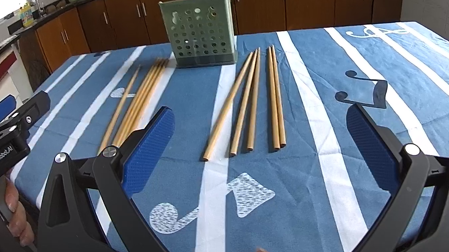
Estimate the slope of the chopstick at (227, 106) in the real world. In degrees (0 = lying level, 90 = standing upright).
1 degree.
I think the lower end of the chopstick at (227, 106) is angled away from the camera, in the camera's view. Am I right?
No.
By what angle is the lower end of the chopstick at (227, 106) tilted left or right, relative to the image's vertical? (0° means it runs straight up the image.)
Left by 24 degrees.
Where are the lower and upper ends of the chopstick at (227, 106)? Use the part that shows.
(203, 160) and (251, 51)
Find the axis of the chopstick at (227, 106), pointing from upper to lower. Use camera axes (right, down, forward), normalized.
[-0.31, 0.75, -0.59]
